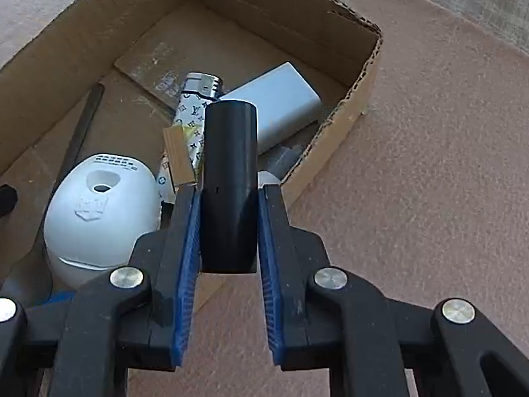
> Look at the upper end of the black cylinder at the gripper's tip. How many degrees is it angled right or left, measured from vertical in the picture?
4° right.
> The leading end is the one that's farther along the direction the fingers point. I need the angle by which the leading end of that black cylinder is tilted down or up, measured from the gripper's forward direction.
45° up.
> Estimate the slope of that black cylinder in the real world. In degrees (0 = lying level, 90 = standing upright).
2°.
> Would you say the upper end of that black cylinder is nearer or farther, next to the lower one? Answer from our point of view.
Farther.
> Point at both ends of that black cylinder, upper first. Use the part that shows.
(235, 100) and (225, 273)
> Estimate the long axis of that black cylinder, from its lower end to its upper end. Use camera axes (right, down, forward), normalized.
x=0.03, y=-0.96, z=0.27
